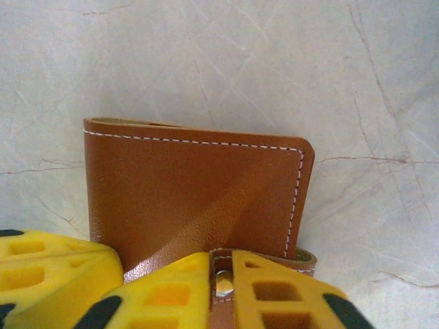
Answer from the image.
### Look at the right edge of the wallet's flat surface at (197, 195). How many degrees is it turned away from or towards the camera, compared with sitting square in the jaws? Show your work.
Normal (right, down, forward): [-0.03, 0.28, -0.96]
Line between the fingertips: [1.00, -0.01, 0.00]
Result: 2 degrees towards.

